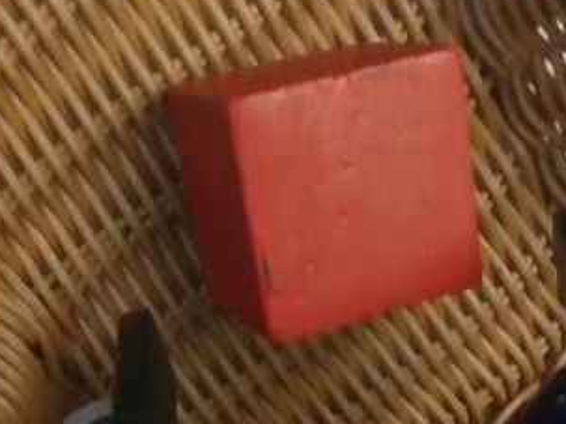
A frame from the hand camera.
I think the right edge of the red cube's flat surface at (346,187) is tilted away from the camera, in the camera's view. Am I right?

yep

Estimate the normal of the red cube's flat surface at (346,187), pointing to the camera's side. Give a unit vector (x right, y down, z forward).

[0.32, 0.13, -0.94]

